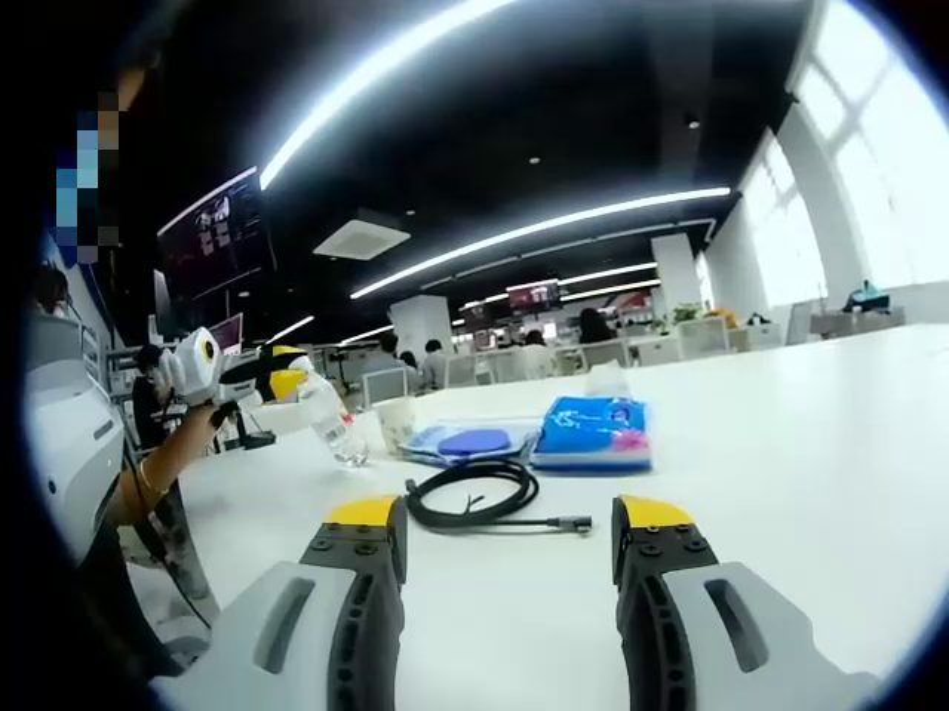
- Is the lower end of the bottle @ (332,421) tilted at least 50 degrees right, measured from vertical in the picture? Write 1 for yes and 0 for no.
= 0
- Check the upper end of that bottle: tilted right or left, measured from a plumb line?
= left
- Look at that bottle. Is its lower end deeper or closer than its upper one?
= deeper
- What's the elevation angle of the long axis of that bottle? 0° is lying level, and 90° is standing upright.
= 62 degrees
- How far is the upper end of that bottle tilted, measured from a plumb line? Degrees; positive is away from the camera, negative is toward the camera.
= -21
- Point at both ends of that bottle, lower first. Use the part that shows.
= (360,465) and (306,375)
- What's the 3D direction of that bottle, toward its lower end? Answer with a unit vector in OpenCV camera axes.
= (0.25, 0.86, 0.44)
